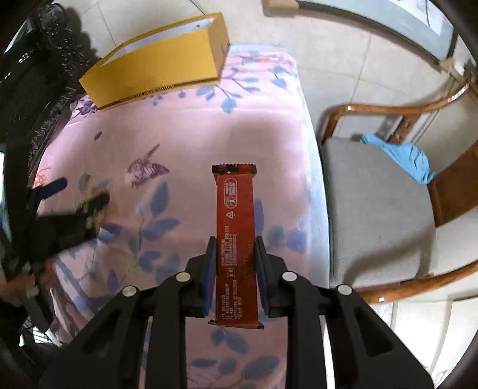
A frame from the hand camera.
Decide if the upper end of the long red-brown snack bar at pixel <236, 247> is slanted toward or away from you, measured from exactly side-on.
Away from me.

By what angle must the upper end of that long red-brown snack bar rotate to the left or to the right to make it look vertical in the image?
Turn it to the right by 1°.

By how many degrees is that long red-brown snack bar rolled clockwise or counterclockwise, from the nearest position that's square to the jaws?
Counterclockwise by 2°.

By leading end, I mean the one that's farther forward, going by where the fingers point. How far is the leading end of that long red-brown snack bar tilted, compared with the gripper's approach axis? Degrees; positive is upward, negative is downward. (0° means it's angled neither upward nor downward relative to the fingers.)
48

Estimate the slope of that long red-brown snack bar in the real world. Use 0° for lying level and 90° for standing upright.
2°.

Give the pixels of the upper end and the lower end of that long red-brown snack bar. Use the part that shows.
<234, 163> and <238, 330>

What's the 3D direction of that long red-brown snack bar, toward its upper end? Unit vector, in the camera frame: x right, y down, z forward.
(-0.03, -0.89, 0.46)

